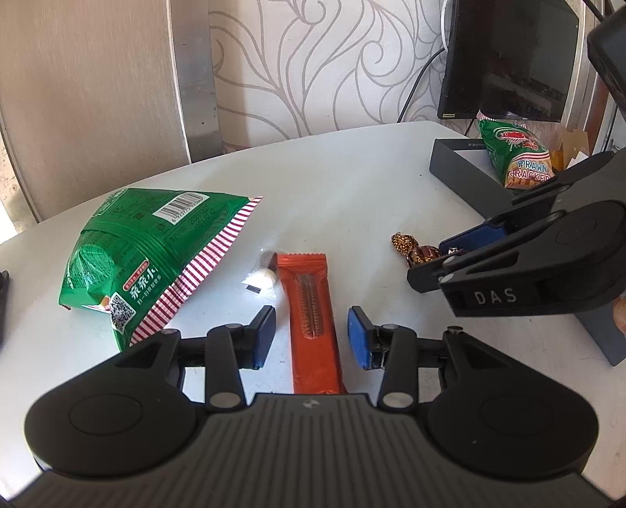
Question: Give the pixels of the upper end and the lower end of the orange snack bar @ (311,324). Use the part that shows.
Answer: (302,251) and (321,396)

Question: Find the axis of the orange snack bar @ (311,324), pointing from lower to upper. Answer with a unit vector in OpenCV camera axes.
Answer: (-0.11, -0.69, 0.72)

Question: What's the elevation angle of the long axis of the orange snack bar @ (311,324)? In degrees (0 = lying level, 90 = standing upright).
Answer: 0°

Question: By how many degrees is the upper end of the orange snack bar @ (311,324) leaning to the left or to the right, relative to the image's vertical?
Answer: 7° to the left

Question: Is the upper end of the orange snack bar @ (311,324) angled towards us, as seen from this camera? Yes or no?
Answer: no

